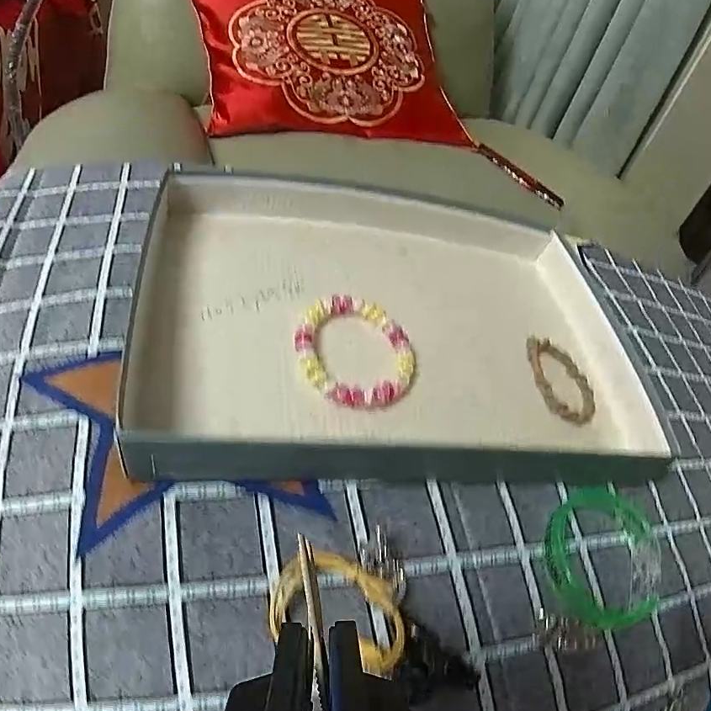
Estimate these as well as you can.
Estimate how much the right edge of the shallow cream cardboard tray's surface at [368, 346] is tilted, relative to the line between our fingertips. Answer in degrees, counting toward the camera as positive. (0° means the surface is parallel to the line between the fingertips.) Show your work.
Normal (right, down, forward): (0.26, -0.67, -0.69)
Line between the fingertips: (1.00, 0.02, 0.08)
Result: -11

